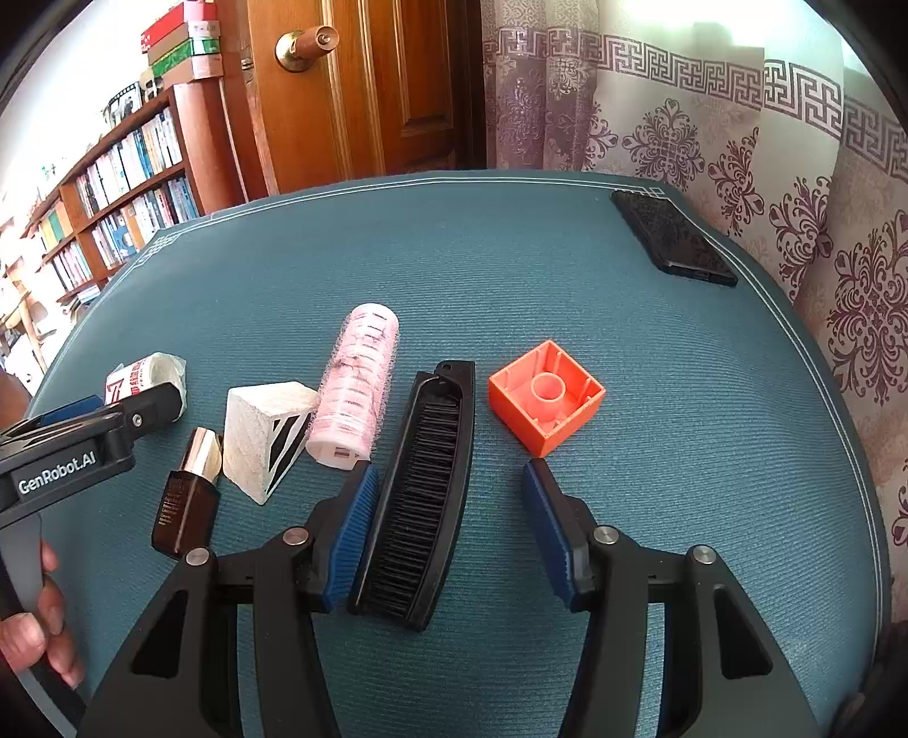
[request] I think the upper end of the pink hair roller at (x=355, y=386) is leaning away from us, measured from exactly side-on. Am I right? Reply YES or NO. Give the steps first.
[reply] Ends: upper (x=377, y=303); lower (x=338, y=469)
Axis, lower to upper (right, down, forward): (0.04, -0.80, 0.60)
Result: YES
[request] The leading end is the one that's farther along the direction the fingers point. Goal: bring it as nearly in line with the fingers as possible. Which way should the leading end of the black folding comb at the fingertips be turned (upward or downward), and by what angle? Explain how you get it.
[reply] Ends: upper (x=451, y=356); lower (x=391, y=625)
Axis, lower to upper (right, down, forward): (0.16, -0.76, 0.63)
Fingers: (-0.02, -0.23, 0.97)
Result: Turn it 37° down.
